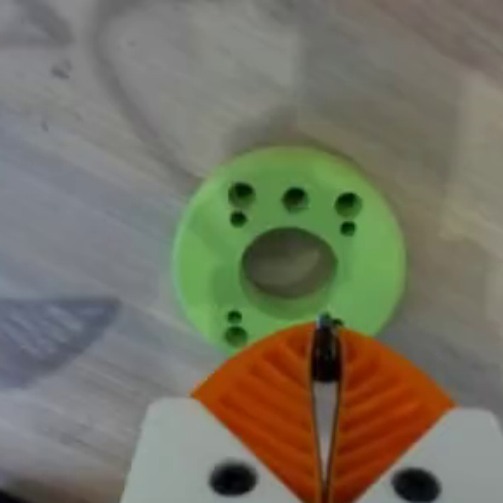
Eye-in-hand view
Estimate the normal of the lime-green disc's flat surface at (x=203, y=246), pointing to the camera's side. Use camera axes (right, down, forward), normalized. [-0.05, 0.41, -0.91]
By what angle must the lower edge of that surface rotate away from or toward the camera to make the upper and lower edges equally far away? turn it toward the camera by 24°
